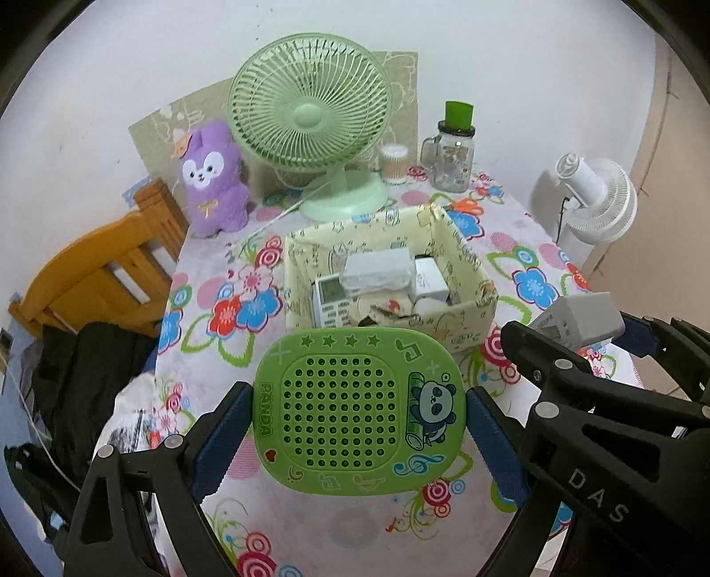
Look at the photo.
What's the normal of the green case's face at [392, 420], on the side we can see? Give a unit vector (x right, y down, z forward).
(-0.01, -0.41, -0.91)
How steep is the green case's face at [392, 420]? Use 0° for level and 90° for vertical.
15 degrees.
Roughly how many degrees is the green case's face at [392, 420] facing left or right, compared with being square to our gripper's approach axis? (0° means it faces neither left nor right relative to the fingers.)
Left by 1 degree.
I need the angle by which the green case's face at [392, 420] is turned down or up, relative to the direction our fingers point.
Up by 35 degrees.
